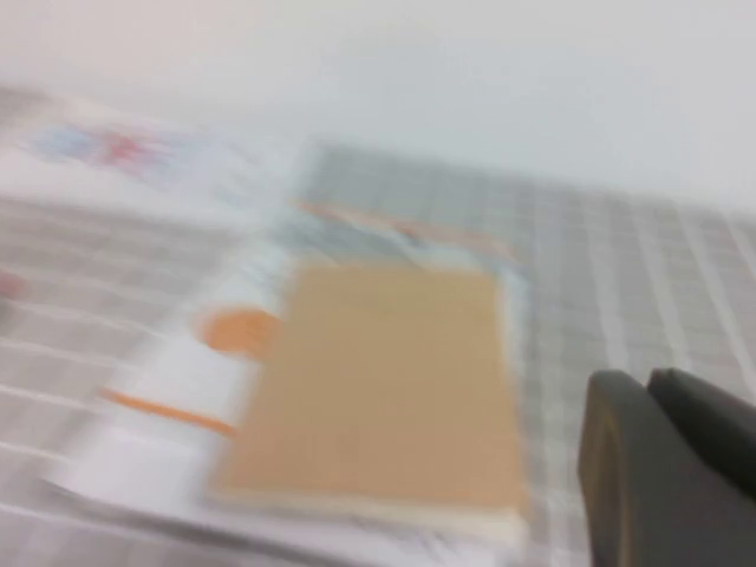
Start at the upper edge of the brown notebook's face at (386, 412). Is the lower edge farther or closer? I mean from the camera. Closer.
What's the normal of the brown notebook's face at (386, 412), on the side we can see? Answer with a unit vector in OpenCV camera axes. x=0.05, y=-0.84, z=-0.54
